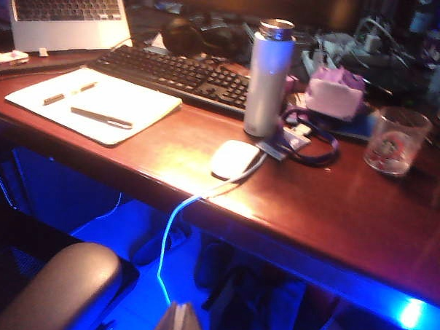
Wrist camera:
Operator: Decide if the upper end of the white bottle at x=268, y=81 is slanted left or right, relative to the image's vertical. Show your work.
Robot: Ends: upper x=279, y=19; lower x=257, y=136
Result: Right
